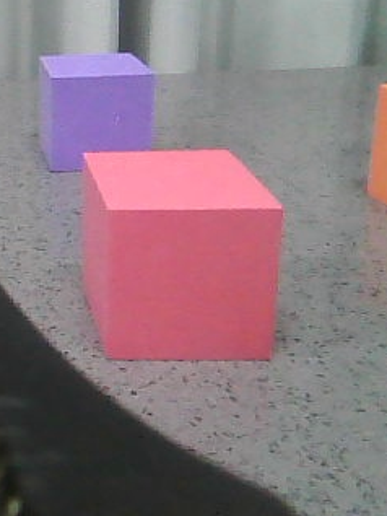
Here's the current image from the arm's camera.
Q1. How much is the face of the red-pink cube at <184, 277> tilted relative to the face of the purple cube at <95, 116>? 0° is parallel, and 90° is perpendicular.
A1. 4 degrees.

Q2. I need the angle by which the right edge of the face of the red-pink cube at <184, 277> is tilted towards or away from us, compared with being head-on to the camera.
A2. Away by 13 degrees.

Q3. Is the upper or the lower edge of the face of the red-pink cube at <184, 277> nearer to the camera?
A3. Upper.

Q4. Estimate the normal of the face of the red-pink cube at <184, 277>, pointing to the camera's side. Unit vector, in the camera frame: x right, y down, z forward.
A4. x=0.21, y=0.45, z=-0.87

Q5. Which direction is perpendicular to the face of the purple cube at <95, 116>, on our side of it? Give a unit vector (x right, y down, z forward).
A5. x=0.29, y=0.45, z=-0.85

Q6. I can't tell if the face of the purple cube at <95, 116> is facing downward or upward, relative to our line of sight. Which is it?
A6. Down.

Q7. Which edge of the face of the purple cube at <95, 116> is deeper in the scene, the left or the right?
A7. Right.

